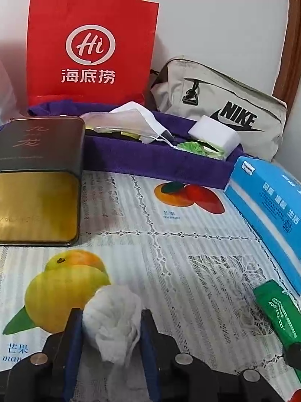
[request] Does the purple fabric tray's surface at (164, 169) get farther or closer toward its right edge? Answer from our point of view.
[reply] farther
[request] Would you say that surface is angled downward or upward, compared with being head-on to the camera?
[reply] downward
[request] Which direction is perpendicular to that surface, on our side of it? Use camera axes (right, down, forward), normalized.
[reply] (0.21, 0.45, -0.87)
